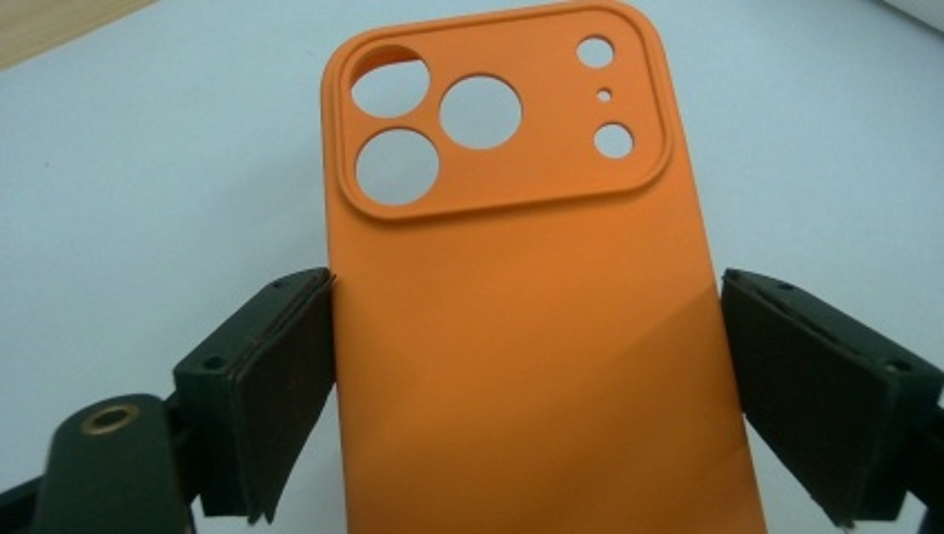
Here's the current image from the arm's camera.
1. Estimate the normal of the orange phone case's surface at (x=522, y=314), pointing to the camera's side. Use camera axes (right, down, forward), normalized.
x=-0.05, y=-0.11, z=-0.99
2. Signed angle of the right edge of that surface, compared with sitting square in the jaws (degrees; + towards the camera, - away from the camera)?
3
